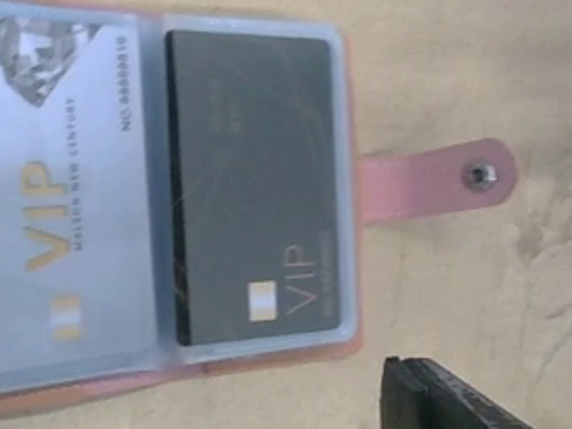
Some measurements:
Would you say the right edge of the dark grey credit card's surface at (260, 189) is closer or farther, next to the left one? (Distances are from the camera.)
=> farther
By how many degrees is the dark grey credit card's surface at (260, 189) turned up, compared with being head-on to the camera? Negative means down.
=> 3
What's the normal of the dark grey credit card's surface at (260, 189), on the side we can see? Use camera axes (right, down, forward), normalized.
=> (0.54, -0.02, -0.84)
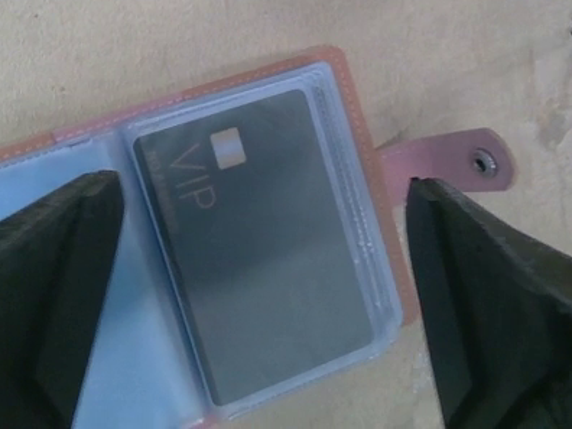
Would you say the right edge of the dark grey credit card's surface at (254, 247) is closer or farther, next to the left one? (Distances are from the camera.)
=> farther
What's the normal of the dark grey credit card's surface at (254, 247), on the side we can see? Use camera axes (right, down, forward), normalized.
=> (0.27, 0.17, -0.95)
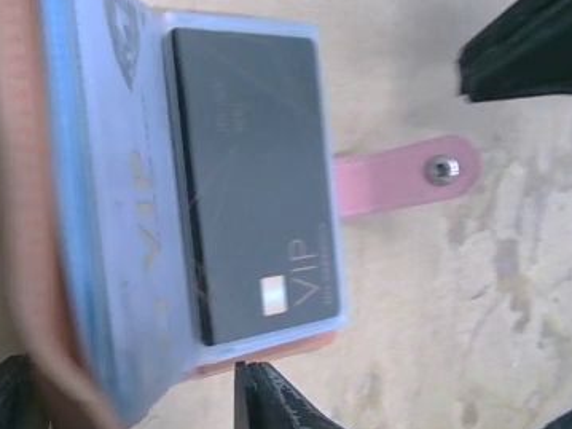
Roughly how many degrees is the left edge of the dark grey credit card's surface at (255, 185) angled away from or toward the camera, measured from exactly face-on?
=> 43 deg toward the camera
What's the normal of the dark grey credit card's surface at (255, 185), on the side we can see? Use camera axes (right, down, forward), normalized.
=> (0.70, -0.08, -0.71)
